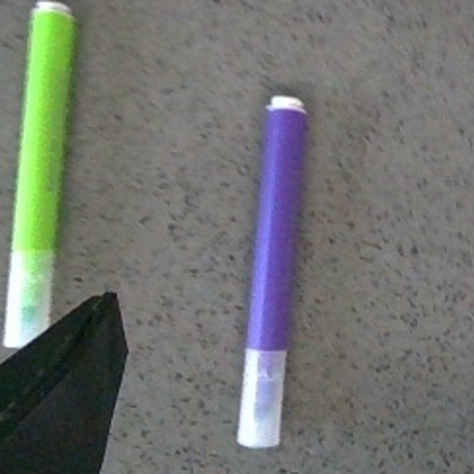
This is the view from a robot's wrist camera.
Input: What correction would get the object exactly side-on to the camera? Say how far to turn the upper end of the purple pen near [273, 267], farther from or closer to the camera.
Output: Turn it closer to the camera by 2 degrees.
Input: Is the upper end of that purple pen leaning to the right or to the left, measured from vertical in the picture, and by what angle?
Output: Right by 5 degrees.
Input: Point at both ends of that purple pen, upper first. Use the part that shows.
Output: [288, 96] and [257, 448]
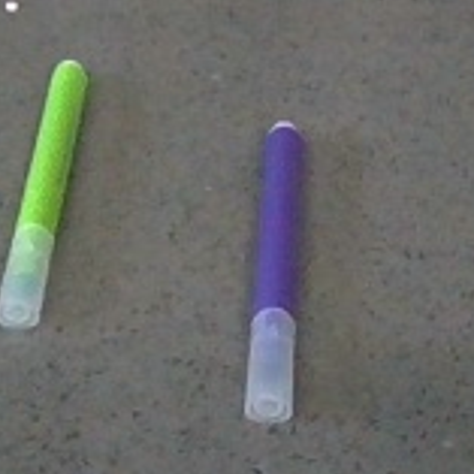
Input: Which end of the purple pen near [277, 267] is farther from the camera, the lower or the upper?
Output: Upper.
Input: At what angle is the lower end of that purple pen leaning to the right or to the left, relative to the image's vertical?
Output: Left by 4 degrees.
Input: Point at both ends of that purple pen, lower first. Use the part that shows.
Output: [266, 422] and [286, 122]
